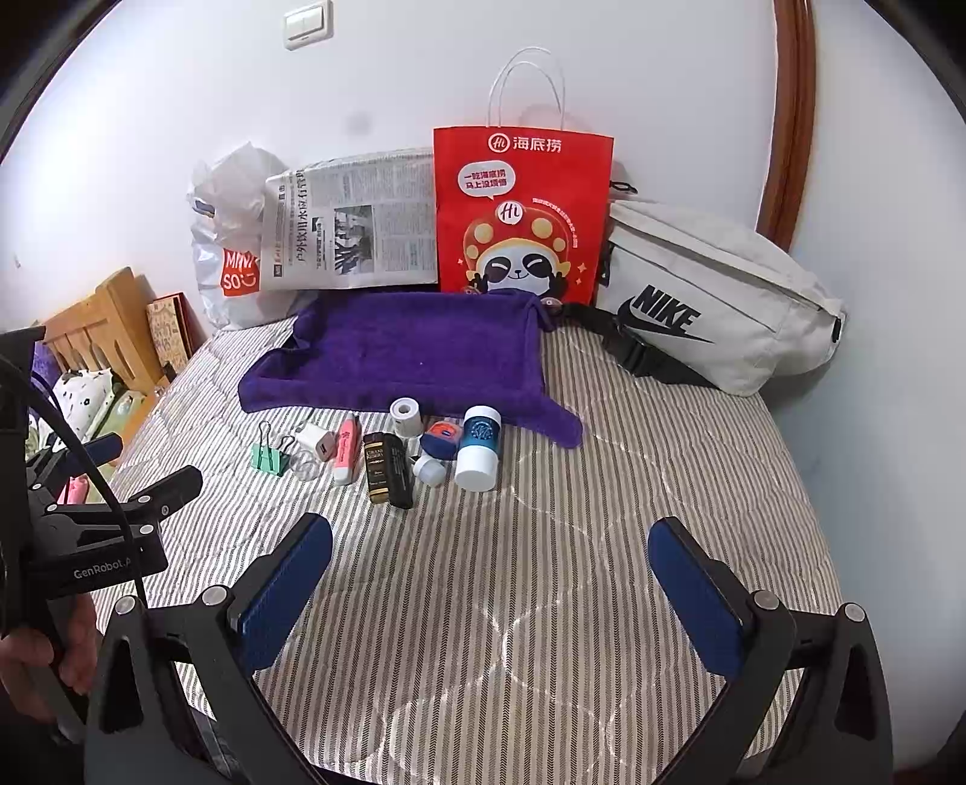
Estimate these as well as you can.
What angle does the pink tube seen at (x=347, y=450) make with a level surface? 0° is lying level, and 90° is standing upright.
0°.
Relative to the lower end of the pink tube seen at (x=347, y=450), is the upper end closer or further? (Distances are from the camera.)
Further.
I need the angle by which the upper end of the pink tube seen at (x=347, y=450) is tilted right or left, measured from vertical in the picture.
8° right.
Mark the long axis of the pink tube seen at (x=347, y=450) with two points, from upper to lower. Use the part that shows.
(x=353, y=414) and (x=342, y=486)
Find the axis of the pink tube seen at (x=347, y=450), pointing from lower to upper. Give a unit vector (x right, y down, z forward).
x=-0.12, y=-0.66, z=0.74
